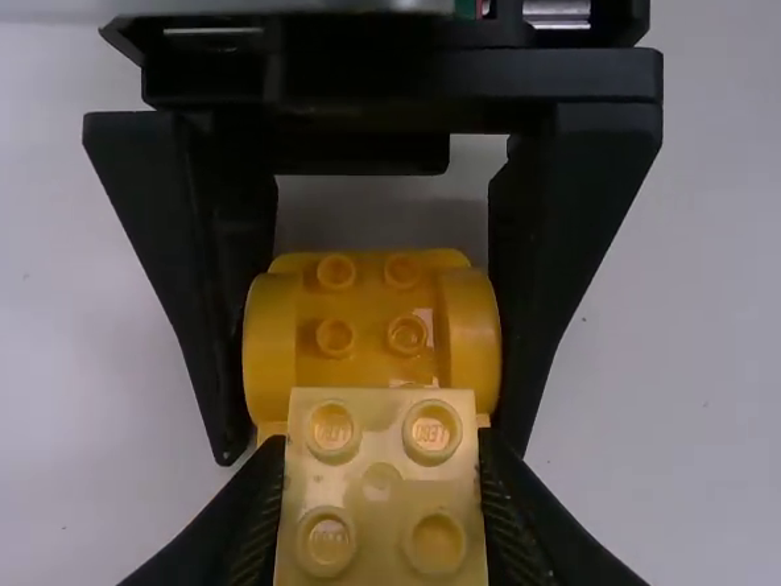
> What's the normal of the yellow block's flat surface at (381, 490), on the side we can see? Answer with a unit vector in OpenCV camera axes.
x=0.00, y=-0.36, z=-0.93
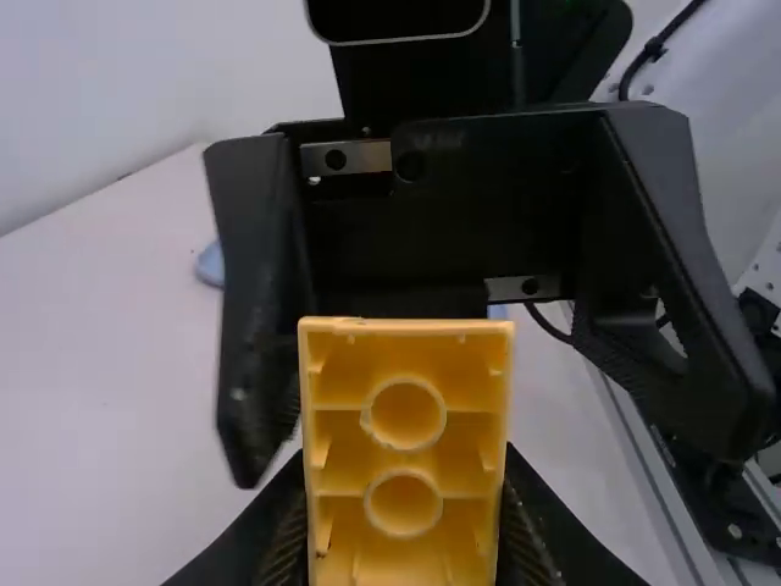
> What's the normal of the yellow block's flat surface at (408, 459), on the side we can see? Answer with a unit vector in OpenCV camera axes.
x=-0.05, y=0.12, z=-0.99
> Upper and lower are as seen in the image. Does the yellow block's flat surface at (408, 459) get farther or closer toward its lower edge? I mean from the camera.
Farther
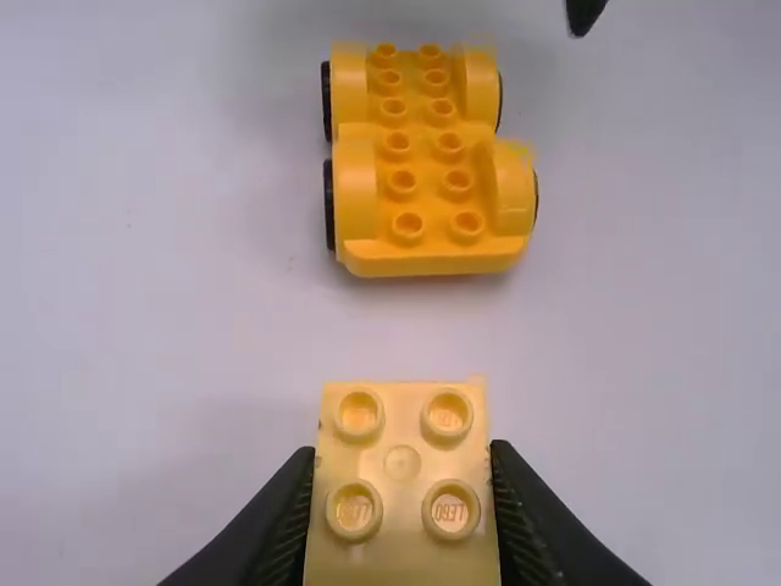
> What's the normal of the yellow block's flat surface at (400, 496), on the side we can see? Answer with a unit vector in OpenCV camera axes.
x=0.02, y=-0.54, z=-0.84
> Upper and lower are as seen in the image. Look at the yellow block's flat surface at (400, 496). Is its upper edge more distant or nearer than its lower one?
More distant
